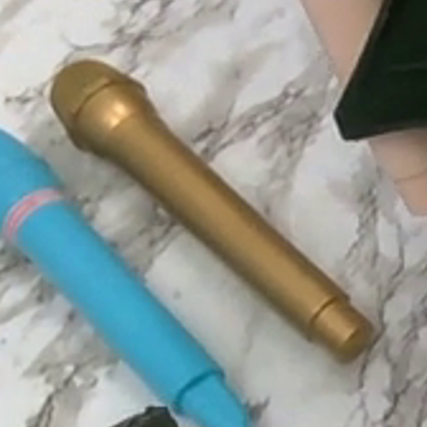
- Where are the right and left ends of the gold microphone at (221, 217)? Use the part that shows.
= (366, 350) and (61, 70)
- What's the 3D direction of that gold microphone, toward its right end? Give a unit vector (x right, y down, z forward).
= x=0.61, y=0.58, z=-0.54
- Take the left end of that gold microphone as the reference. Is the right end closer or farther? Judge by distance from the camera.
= Closer
